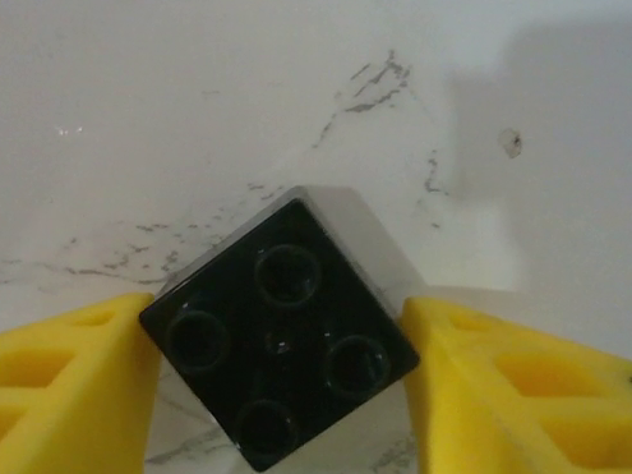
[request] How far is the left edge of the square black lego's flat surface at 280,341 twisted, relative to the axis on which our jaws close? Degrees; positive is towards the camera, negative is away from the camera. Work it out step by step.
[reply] Normal (right, down, forward): x=0.08, y=0.17, z=-0.98
Line between the fingertips: x=1.00, y=0.01, z=0.07
Result: 1
